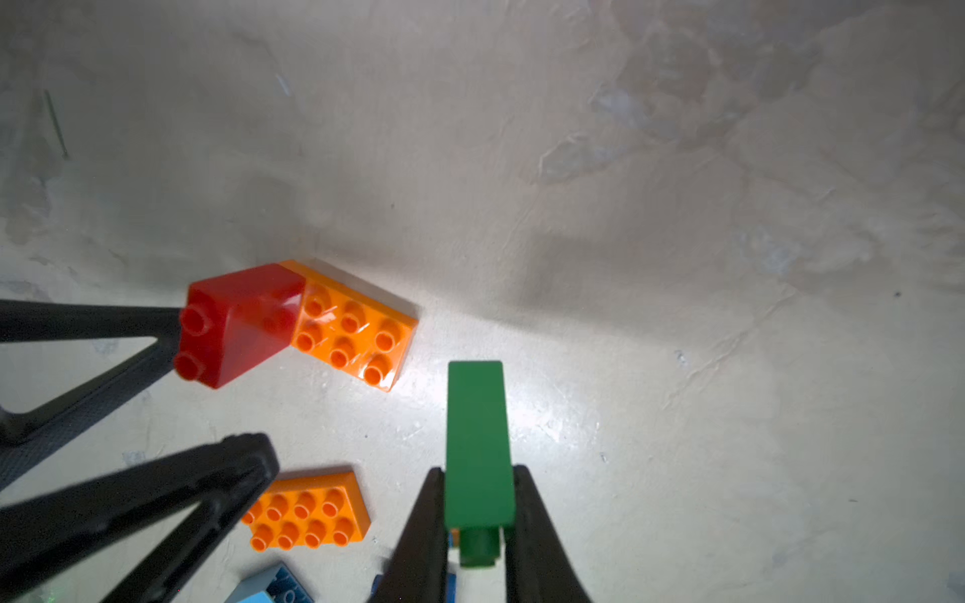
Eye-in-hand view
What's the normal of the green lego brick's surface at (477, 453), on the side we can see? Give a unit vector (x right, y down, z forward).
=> x=0.04, y=-0.72, z=-0.70
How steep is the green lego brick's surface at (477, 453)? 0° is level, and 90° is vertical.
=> 61°
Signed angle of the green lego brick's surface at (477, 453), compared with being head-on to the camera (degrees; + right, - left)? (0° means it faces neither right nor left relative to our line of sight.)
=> 2
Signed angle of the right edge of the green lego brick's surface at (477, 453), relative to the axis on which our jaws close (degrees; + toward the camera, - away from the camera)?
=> -1
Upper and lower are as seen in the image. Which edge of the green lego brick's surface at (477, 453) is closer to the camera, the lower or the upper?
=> lower
